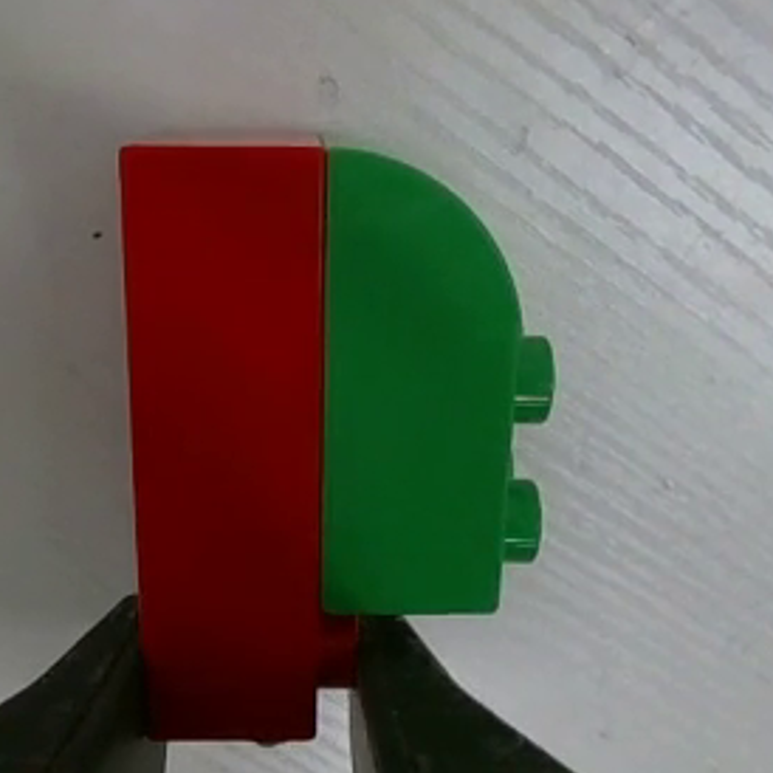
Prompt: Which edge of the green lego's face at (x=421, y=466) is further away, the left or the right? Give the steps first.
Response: Normal (right, down, forward): (0.11, 0.21, -0.97)
Result: Right

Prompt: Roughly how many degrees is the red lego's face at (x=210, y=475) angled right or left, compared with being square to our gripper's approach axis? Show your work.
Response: Normal (right, down, forward): (0.08, 0.24, -0.97)
Fingers: (-0.06, -0.71, 0.70)
Result: 0°

